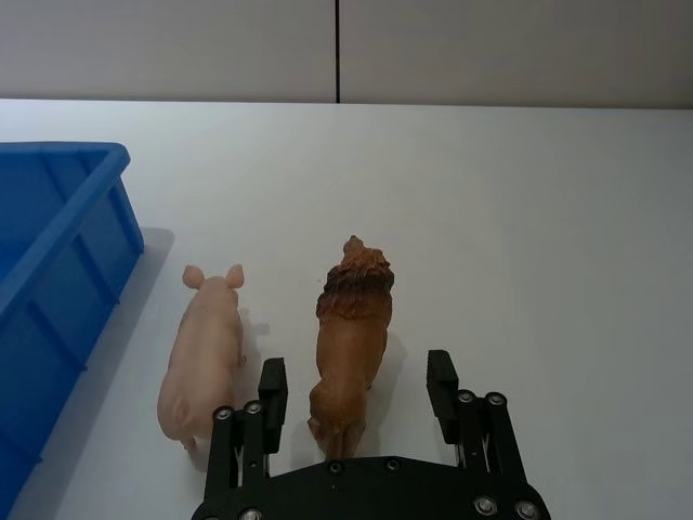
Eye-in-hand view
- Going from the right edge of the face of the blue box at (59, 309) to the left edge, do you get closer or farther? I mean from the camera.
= closer
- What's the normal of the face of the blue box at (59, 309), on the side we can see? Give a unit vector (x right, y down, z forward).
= [0.99, 0.05, 0.09]
